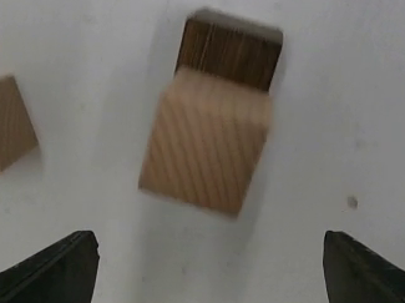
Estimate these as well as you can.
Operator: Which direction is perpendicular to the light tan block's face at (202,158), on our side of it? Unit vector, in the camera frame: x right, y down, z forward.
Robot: (-0.14, 0.36, -0.92)
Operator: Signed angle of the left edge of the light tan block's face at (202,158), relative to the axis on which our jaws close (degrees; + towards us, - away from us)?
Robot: -6
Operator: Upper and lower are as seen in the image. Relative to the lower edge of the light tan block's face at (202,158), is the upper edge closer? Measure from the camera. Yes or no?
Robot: yes
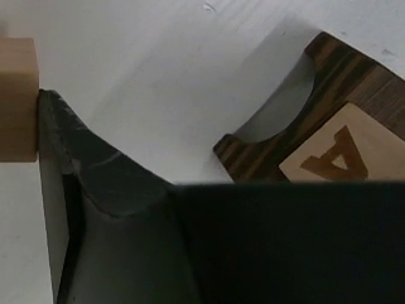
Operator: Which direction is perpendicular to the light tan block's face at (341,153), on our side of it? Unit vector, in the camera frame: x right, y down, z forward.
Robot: (-0.68, -0.47, -0.57)
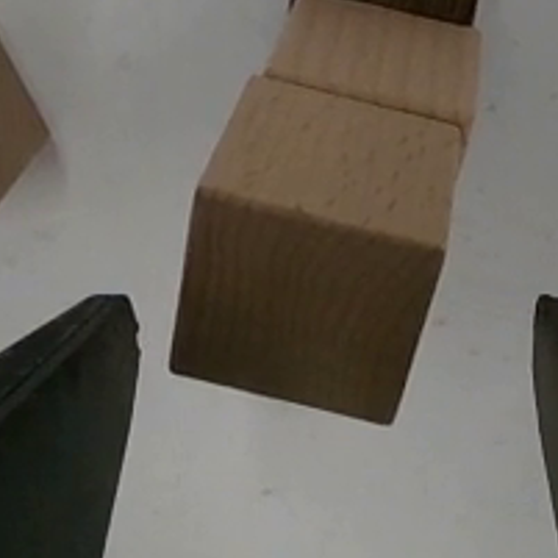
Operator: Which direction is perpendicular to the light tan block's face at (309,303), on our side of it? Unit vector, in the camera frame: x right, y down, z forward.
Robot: (-0.19, 0.60, -0.78)
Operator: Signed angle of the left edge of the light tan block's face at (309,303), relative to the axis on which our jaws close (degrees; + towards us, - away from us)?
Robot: -7
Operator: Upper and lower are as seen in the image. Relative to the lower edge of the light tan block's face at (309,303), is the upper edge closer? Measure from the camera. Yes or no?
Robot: yes
